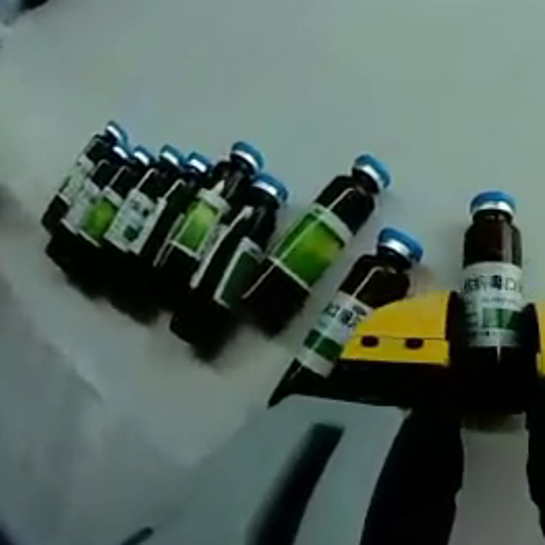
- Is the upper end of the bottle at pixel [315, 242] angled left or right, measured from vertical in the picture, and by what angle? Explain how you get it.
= Ends: upper [380, 163]; lower [254, 322]
Result: Right by 38°
